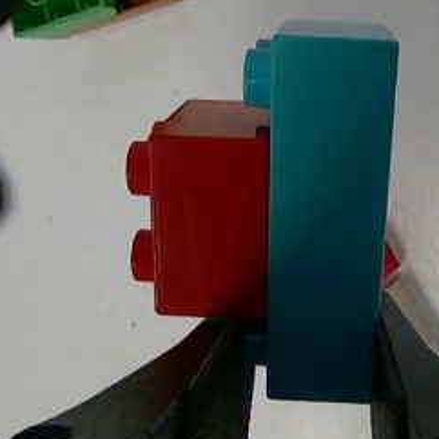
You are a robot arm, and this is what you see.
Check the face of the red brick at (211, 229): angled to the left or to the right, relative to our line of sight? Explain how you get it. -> Normal (right, down, forward): [-0.14, 0.29, -0.95]
Result: left
